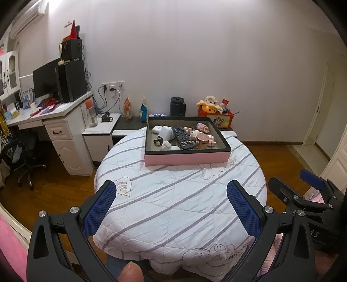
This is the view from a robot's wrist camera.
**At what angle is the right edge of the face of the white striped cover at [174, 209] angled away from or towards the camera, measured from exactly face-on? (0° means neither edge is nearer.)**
away from the camera by 5 degrees

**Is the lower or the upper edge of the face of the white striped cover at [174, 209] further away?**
the upper edge

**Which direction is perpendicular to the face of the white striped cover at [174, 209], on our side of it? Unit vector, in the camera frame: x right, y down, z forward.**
[0.06, -0.81, -0.58]

